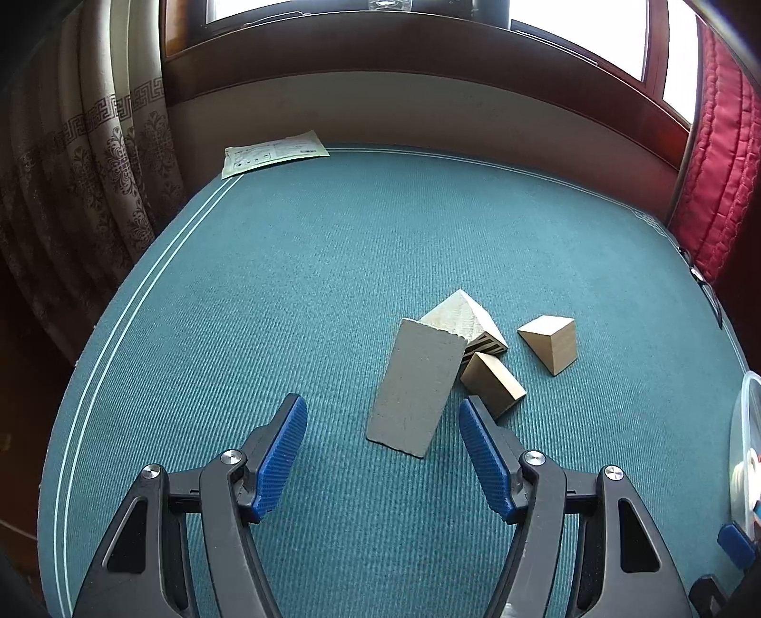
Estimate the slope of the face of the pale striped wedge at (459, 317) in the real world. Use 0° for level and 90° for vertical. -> 43 deg
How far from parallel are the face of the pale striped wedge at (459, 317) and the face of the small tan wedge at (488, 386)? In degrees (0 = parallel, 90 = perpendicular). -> 44 deg
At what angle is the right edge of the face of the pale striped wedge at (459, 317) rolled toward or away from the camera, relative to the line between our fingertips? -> 40 deg toward the camera
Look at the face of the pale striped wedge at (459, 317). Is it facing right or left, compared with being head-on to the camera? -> left
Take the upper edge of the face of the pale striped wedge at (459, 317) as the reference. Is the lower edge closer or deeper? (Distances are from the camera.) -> closer
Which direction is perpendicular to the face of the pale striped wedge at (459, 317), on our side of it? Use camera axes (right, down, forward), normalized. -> x=-0.63, y=-0.36, z=-0.69
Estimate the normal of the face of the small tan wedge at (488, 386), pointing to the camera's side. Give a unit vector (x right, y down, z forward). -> x=-0.82, y=0.34, z=-0.46
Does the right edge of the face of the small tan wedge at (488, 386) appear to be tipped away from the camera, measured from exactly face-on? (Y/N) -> N
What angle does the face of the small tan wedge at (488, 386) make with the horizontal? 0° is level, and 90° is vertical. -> 84 deg
